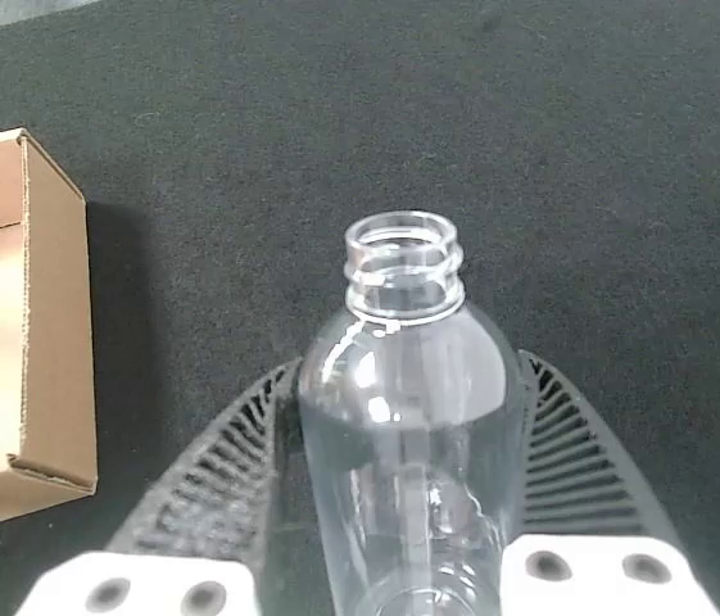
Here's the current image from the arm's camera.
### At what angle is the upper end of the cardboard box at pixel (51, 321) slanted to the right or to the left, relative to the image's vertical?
Left by 1°.

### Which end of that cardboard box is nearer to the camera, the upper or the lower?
Lower.

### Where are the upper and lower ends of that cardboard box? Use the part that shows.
(50, 133) and (53, 511)

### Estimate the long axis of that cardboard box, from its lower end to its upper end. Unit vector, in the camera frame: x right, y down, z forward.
[-0.27, -0.81, 0.52]

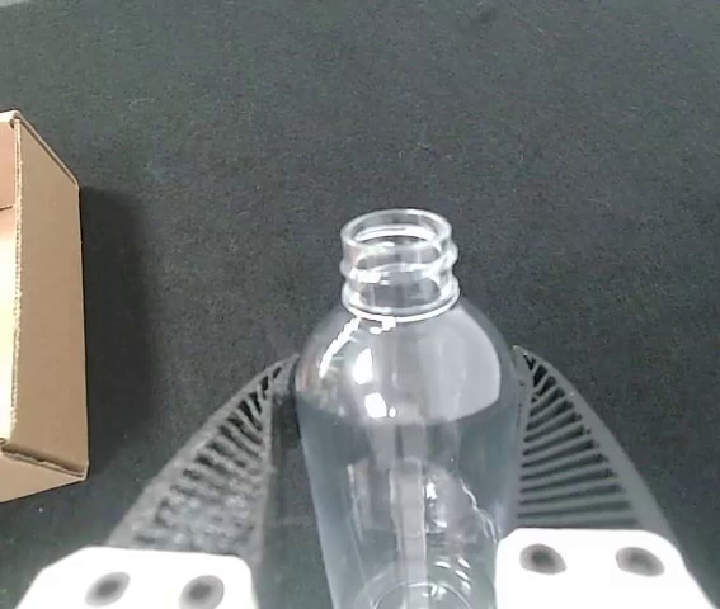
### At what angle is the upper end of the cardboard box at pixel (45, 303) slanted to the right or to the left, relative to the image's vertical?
Left by 2°.

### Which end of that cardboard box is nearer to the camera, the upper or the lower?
Lower.

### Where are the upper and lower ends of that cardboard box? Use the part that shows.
(40, 114) and (52, 492)

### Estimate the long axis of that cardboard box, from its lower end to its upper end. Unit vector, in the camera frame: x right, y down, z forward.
[-0.25, -0.87, 0.42]

